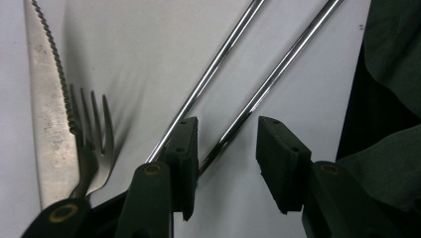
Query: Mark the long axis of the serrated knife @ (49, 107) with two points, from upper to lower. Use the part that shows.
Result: (35, 0) and (61, 203)
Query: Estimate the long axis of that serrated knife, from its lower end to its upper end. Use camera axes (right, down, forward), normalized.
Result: x=-0.06, y=-0.99, z=-0.08
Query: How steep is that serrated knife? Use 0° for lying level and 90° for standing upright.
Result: 3 degrees
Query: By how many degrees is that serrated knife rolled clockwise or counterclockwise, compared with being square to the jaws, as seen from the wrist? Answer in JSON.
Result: {"direction": "CCW", "degrees": 4}
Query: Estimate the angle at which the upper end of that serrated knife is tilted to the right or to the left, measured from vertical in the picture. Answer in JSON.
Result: {"direction": "left", "degrees": 7}
